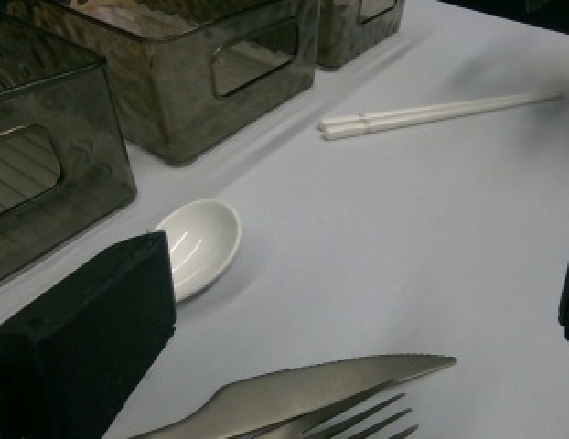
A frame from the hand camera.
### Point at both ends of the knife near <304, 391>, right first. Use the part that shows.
<452, 352> and <138, 433>

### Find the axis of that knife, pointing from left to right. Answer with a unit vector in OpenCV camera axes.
x=0.98, y=-0.13, z=0.18

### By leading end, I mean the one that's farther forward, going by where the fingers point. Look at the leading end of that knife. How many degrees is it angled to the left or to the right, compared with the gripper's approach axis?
72 deg to the right.

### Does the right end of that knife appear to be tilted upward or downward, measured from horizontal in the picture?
Upward.

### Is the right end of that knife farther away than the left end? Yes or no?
Yes.

